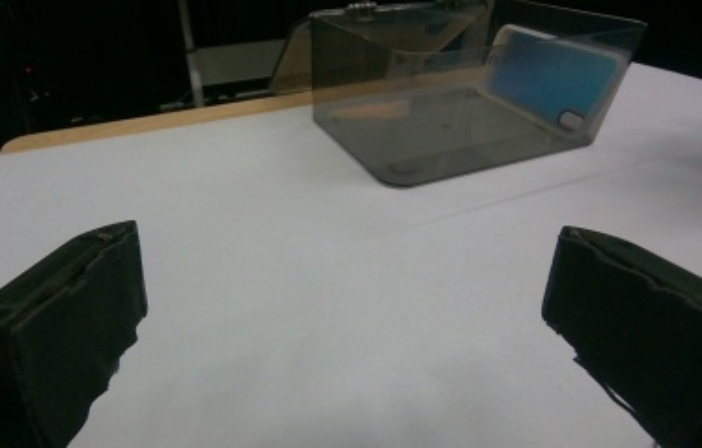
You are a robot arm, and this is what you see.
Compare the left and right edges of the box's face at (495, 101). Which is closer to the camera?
left
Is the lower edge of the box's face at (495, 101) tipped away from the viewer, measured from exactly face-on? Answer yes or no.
yes
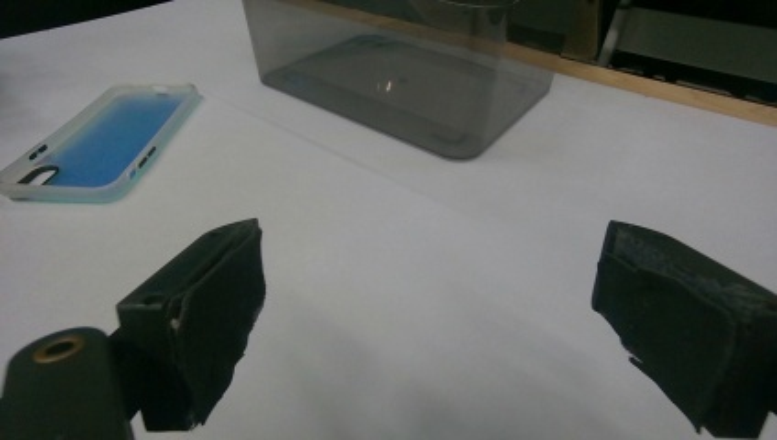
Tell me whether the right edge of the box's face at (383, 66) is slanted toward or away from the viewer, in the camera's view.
toward
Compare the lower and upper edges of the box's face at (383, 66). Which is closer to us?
upper
